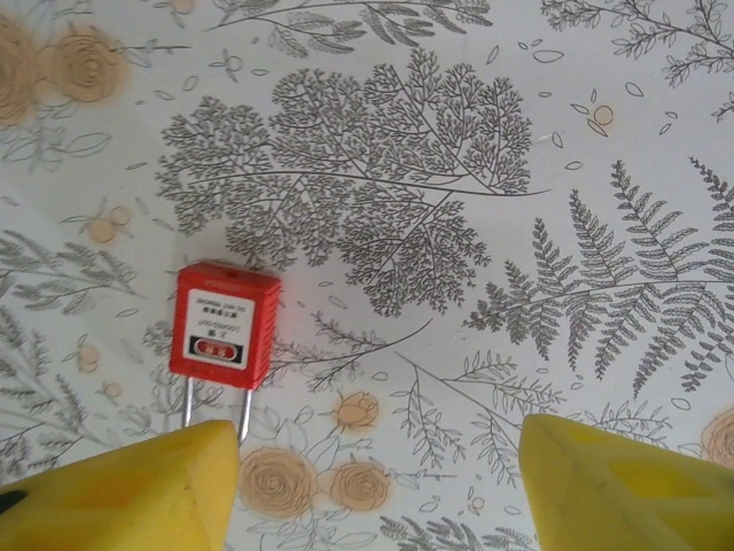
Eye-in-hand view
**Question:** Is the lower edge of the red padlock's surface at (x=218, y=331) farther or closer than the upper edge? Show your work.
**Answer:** Normal (right, down, forward): (-0.06, 0.19, -0.98)
Result: farther

